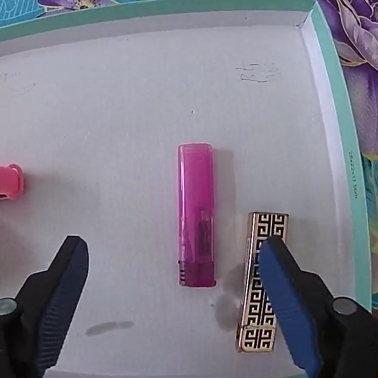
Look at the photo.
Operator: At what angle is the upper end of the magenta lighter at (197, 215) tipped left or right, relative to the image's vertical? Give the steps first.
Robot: Ends: upper (196, 143); lower (196, 287)
Result: 0°
